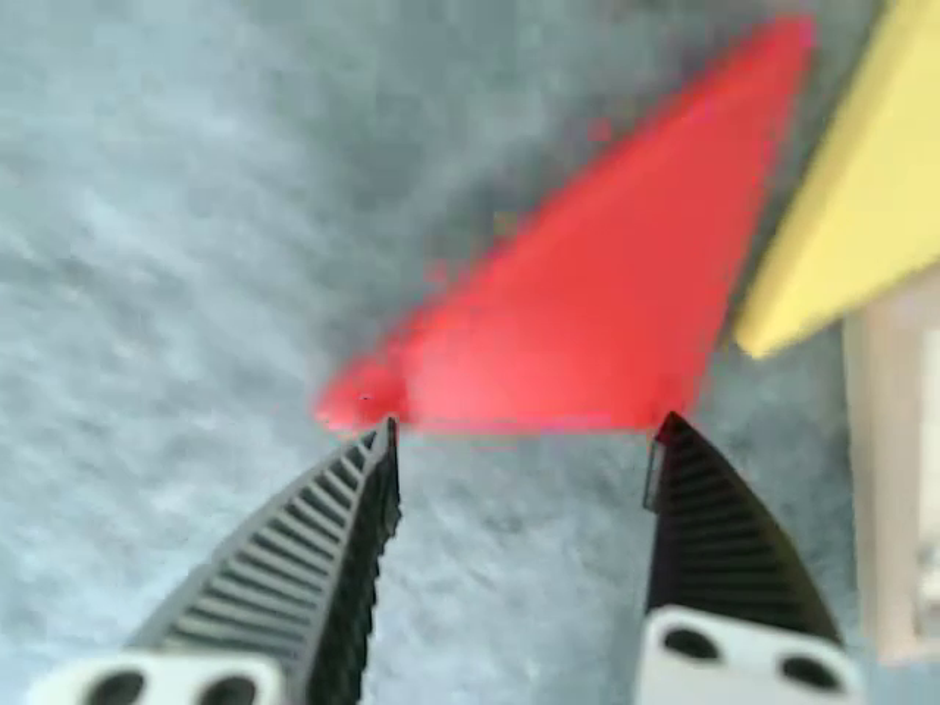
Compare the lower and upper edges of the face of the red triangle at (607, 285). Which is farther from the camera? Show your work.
Normal (right, down, forward): [0.02, 0.59, -0.81]
Result: Lower
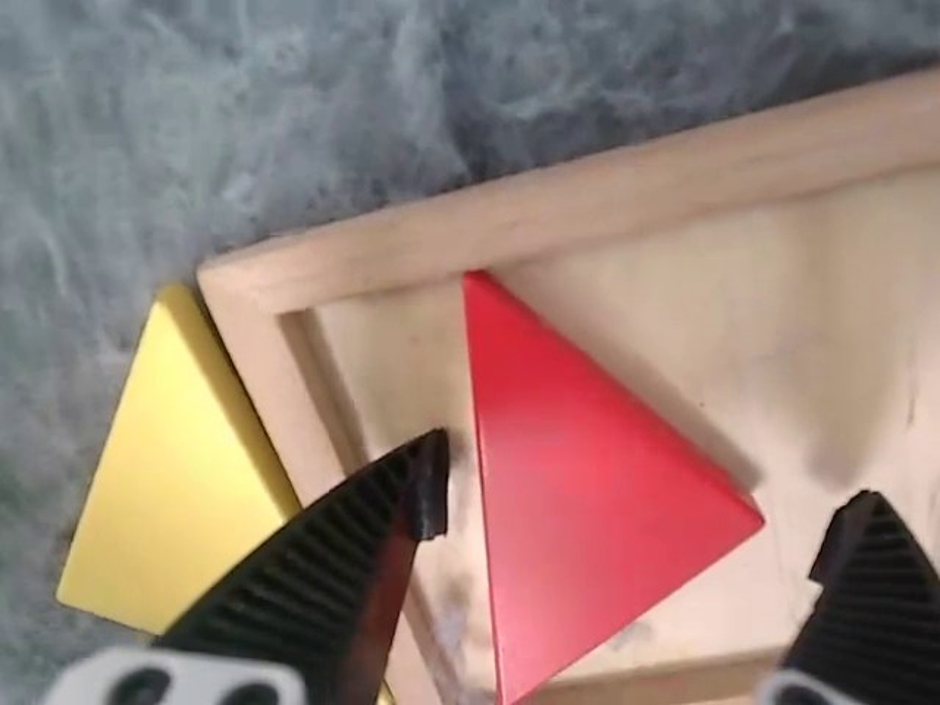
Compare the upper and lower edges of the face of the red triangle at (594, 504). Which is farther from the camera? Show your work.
Normal (right, down, forward): [-0.04, 0.45, -0.89]
Result: Lower
